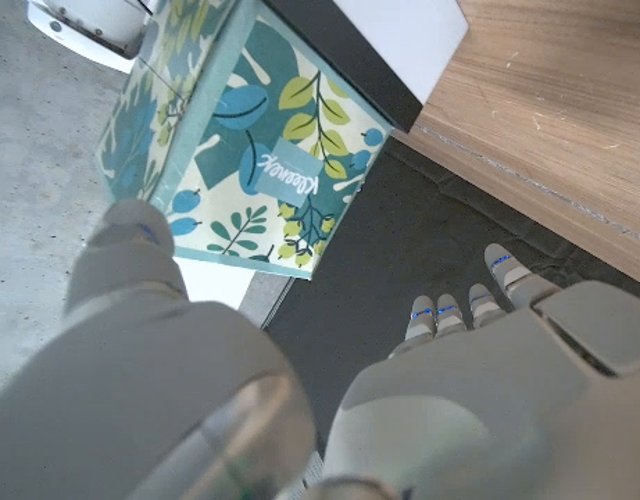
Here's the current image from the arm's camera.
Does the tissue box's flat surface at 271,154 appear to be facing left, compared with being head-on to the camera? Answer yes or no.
no
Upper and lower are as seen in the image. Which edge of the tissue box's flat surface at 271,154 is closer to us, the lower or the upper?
upper
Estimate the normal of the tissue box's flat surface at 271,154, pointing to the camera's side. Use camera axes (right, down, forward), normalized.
(0.49, 0.50, -0.71)
